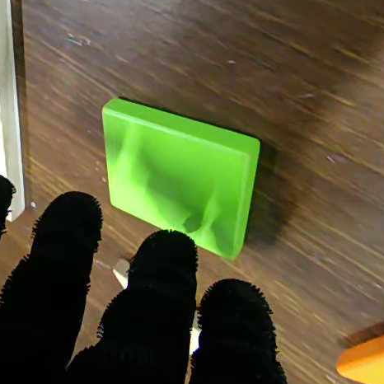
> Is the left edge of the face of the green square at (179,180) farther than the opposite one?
Yep.
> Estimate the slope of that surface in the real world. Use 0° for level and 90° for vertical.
1°.
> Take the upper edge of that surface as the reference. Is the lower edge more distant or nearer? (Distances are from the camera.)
More distant.
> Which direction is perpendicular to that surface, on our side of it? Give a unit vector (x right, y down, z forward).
(-0.46, 0.62, -0.64)
